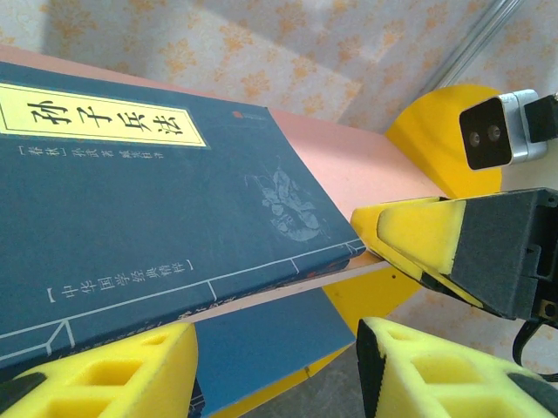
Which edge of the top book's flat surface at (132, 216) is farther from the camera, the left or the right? Right
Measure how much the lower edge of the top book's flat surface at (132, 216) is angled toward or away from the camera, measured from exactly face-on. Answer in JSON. {"direction": "toward", "degrees": 37}
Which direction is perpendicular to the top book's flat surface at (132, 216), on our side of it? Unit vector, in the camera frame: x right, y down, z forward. (0.53, -0.60, -0.60)
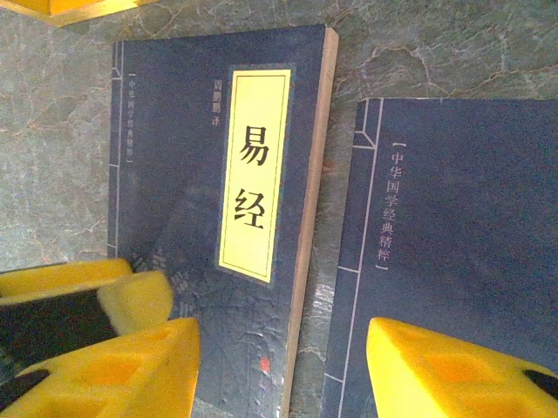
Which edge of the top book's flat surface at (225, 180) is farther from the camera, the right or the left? Left
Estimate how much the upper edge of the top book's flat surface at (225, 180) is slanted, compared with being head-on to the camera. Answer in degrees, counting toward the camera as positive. 2
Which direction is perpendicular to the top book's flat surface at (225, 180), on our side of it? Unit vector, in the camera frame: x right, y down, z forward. (-0.53, 0.10, -0.84)
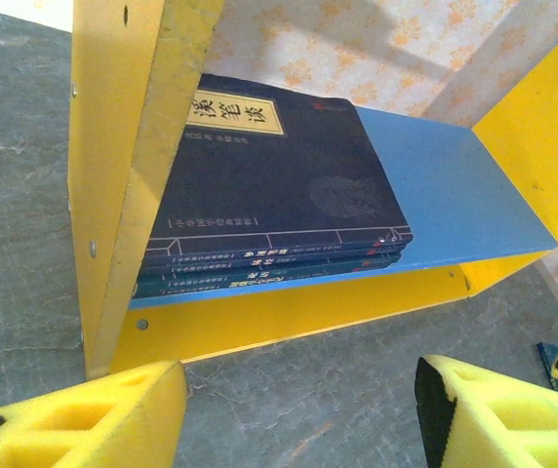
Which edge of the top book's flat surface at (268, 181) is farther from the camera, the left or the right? Right
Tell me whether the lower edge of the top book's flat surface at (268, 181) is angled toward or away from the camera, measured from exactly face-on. Toward
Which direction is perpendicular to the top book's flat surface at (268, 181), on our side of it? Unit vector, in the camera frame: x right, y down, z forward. (0.42, -0.50, -0.76)
